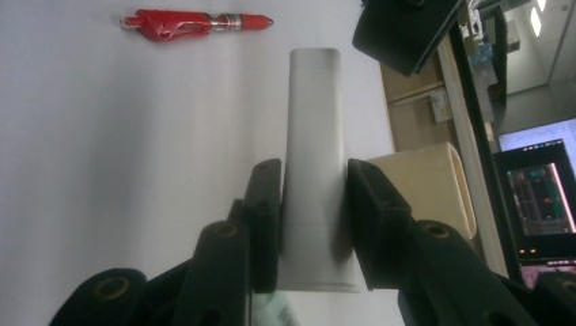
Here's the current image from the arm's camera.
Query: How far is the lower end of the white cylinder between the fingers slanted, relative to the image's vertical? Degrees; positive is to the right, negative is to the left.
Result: 0
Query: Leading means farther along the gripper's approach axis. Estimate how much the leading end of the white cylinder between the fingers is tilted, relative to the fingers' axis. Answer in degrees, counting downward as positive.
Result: -53
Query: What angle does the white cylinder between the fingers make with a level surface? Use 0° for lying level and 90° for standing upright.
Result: 2 deg
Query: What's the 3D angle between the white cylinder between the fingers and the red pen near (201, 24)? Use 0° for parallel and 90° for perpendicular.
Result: 49 deg
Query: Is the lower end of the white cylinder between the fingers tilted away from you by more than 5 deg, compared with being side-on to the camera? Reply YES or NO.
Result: NO
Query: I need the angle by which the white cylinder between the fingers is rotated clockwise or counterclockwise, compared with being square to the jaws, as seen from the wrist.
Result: 2 deg CW
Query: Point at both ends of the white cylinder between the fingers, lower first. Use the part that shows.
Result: (315, 290) and (314, 48)
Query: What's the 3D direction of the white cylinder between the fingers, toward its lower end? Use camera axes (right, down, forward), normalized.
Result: [-0.03, 0.95, -0.33]
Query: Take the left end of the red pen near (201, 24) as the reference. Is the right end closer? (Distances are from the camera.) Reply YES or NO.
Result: NO
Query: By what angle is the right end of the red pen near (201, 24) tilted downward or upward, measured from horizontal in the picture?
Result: 2 deg up
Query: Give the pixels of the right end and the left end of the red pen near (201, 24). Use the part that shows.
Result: (272, 21) and (123, 27)
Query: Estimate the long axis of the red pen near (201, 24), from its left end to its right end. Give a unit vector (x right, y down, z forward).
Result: [0.44, -0.40, 0.80]
